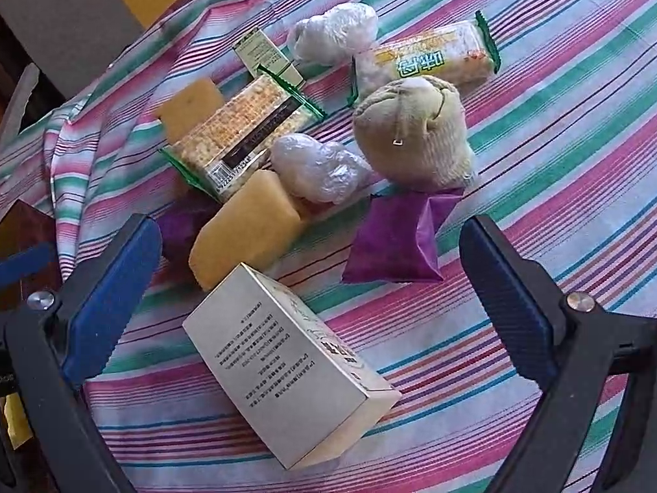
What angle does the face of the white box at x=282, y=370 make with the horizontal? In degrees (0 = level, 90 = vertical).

2°

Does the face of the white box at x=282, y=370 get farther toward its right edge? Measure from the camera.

nope

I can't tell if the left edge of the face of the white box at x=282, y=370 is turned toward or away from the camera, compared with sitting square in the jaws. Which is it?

away

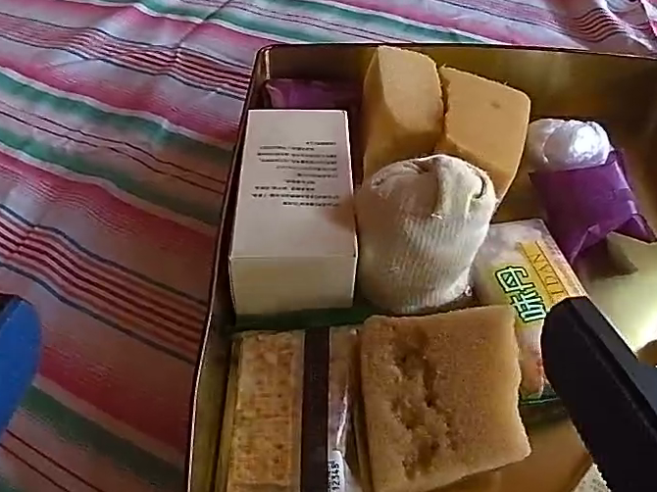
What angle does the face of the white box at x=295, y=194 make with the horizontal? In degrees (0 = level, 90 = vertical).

2°

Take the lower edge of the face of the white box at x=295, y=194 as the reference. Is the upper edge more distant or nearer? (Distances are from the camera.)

more distant

